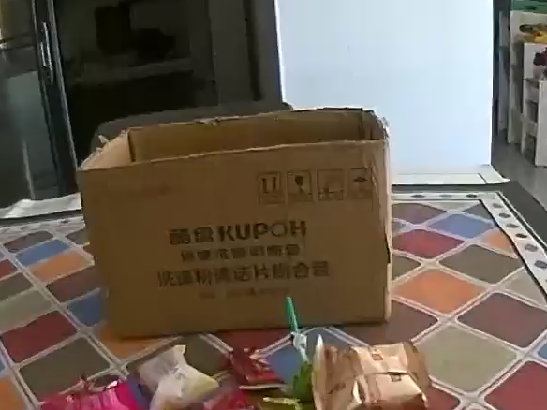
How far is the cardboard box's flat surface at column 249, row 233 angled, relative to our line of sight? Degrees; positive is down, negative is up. 23
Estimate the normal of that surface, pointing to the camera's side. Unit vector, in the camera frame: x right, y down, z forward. x=-0.06, y=0.35, z=-0.93
